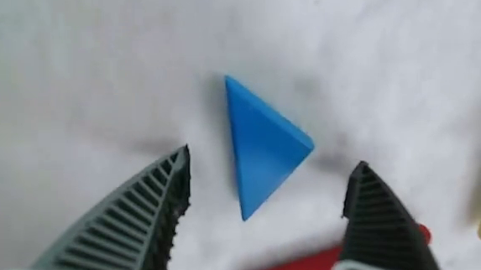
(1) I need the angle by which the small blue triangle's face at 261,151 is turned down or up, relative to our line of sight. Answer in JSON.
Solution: {"direction": "down", "degrees": 30}
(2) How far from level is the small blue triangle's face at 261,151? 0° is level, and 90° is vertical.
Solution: 2°.
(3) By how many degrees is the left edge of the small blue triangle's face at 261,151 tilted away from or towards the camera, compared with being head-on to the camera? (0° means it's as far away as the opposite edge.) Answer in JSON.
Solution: {"direction": "towards", "degrees": 7}
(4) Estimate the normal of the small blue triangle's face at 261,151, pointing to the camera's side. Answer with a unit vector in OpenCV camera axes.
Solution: x=0.06, y=0.46, z=-0.88
